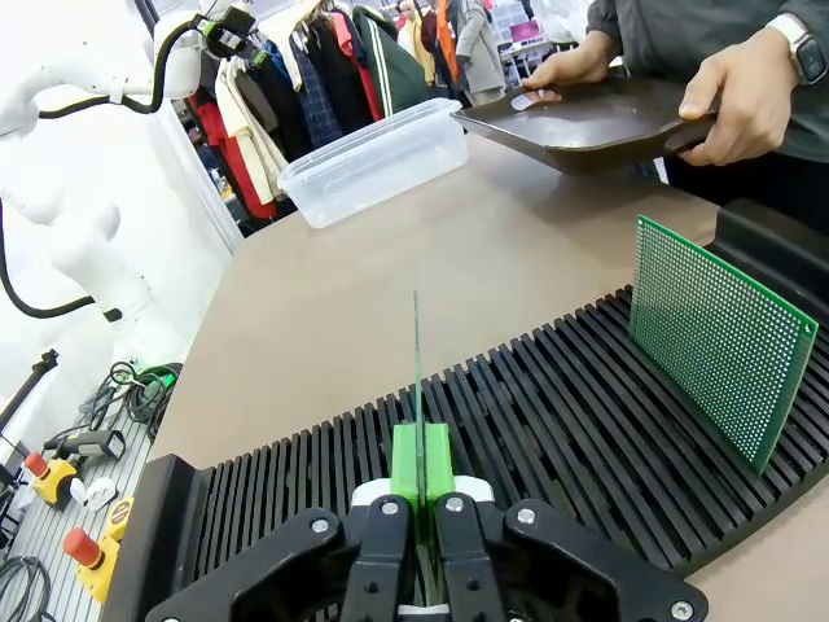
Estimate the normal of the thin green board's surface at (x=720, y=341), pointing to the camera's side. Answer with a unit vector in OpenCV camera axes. x=-0.98, y=0.20, z=-0.08
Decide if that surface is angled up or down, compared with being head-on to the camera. Down.
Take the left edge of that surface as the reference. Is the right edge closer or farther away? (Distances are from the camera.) Closer.
